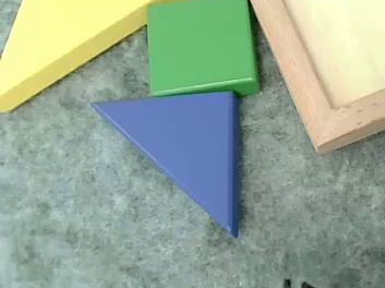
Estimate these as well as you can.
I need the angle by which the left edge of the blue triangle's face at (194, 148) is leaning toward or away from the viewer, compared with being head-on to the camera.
Away by 22 degrees

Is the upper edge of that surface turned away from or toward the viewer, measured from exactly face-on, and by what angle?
Away by 22 degrees

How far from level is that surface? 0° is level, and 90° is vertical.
1 degree

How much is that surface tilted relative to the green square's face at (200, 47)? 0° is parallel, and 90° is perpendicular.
2 degrees

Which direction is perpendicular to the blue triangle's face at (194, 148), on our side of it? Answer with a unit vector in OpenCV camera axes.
x=-0.35, y=-0.36, z=-0.87

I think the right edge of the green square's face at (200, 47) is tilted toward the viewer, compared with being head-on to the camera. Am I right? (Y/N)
Y

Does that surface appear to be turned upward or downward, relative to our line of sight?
Up

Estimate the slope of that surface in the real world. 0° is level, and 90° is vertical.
2 degrees

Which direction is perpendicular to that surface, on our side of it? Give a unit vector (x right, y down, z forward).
x=-0.35, y=-0.39, z=-0.85

